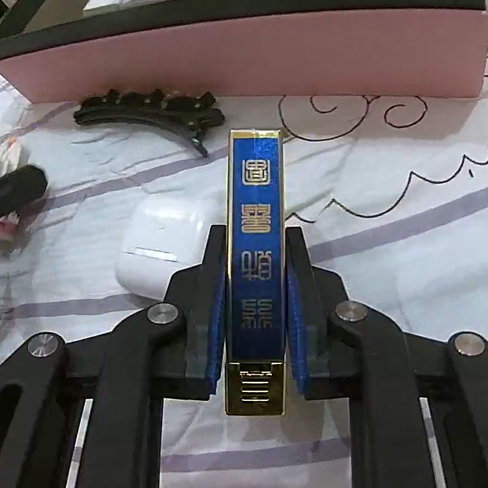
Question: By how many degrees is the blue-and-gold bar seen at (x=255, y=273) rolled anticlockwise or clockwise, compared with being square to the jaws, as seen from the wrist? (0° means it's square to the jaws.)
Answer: anticlockwise by 1°

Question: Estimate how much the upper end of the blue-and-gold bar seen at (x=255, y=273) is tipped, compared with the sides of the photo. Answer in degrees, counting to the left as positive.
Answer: 0

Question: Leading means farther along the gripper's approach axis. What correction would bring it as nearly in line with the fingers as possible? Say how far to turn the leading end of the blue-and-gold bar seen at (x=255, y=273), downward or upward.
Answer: turn it down by 57°

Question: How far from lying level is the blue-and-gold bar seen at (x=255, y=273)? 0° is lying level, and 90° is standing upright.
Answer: 15°

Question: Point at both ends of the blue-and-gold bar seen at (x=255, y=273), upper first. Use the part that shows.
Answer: (x=254, y=130) and (x=256, y=415)

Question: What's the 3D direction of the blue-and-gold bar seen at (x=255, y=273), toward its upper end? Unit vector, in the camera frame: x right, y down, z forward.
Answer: x=0.00, y=-1.00, z=0.06

